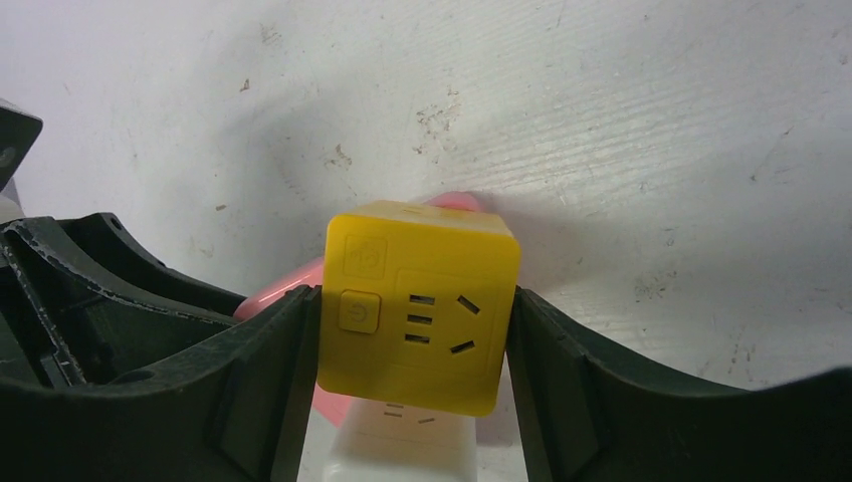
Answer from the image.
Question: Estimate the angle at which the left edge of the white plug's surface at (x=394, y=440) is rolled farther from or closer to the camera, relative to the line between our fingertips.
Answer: closer by 7°

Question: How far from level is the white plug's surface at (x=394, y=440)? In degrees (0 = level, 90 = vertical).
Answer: 86°

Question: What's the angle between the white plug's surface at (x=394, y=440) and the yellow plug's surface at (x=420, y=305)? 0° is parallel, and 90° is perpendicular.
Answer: 82°

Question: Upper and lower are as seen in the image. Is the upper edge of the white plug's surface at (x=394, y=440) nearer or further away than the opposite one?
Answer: further away

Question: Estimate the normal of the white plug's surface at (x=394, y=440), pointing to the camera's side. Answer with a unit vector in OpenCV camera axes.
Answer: (0.12, -0.95, -0.30)

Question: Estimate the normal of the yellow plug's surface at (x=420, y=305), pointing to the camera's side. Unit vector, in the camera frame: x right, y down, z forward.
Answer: (-0.09, 0.16, -0.98)

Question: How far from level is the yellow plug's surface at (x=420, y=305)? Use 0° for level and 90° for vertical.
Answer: 25°

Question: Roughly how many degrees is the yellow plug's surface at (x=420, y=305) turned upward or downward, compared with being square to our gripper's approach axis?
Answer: up by 41°

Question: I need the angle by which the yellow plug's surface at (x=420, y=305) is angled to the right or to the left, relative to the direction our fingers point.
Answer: left by 8°

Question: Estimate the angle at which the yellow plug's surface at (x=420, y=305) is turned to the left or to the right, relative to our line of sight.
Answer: left by 6°

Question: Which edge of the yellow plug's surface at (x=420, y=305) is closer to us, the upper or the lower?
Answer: upper

